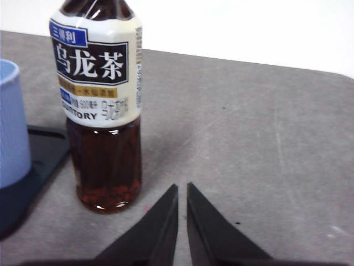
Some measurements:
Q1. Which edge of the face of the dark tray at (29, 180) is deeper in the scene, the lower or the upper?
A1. Upper.

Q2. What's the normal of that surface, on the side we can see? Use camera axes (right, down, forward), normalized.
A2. x=0.04, y=-0.83, z=-0.55

